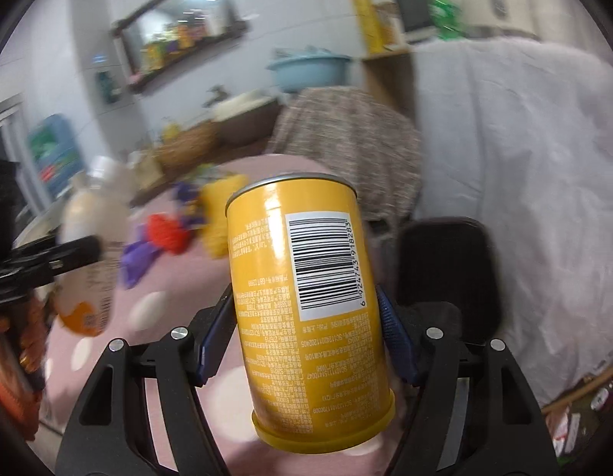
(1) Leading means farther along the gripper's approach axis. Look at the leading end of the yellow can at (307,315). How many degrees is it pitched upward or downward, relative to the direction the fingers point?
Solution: upward by 58°
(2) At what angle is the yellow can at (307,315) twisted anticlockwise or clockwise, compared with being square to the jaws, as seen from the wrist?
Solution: anticlockwise by 12°
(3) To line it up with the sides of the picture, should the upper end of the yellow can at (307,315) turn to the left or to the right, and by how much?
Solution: turn it to the right by 11°
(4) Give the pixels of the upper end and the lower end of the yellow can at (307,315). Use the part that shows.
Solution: (282,175) and (335,450)
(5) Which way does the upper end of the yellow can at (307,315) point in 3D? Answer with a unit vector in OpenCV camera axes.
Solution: (-0.18, -0.96, 0.24)
